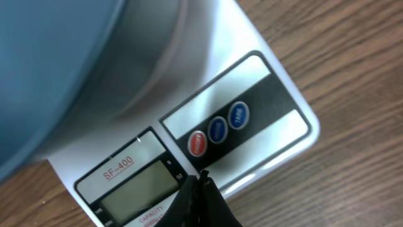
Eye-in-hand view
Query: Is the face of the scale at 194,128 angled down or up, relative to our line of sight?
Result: down
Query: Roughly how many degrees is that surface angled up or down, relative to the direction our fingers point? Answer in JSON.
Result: {"direction": "up", "degrees": 18}
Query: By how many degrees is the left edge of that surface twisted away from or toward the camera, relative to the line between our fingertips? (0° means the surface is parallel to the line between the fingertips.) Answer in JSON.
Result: {"direction": "away", "degrees": 6}
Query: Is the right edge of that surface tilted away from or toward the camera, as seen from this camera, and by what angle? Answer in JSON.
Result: {"direction": "toward", "degrees": 8}
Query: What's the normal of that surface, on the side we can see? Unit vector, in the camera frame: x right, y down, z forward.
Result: [-0.10, 0.13, -0.99]
